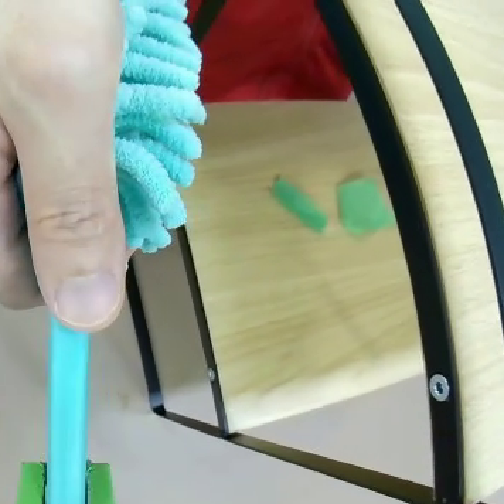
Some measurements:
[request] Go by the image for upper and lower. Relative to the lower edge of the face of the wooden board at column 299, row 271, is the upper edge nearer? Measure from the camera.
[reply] No
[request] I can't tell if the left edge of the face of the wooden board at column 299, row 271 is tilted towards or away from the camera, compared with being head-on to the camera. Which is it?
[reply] Towards the camera
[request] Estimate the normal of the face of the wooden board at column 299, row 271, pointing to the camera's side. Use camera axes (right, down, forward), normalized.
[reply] x=0.44, y=-0.20, z=-0.87
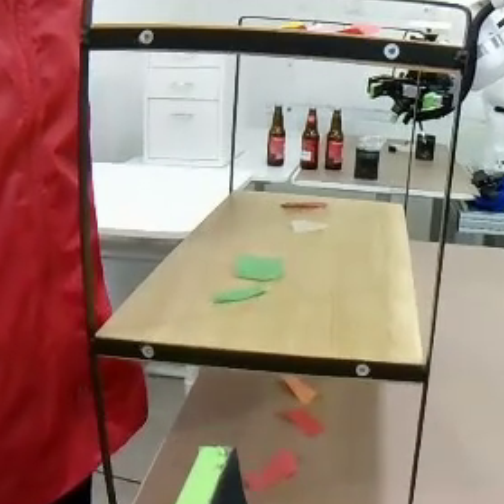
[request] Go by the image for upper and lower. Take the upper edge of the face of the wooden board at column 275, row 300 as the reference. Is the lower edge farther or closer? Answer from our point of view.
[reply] Closer
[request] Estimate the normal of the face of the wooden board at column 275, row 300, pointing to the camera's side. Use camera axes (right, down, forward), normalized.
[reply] x=0.03, y=-0.95, z=-0.32
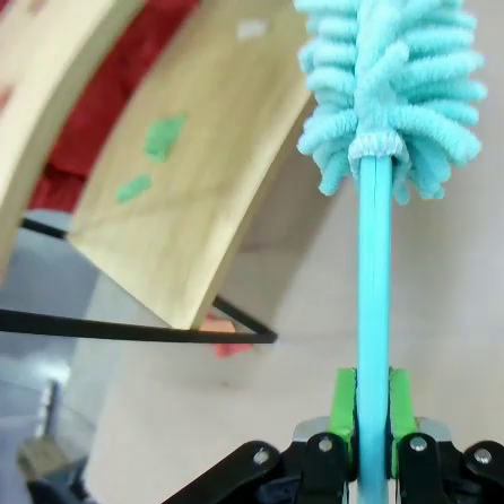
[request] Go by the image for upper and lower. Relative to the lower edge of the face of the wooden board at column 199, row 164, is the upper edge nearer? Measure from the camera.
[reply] No
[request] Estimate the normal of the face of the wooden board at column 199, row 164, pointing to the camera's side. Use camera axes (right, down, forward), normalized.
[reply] x=-0.47, y=-0.21, z=-0.86
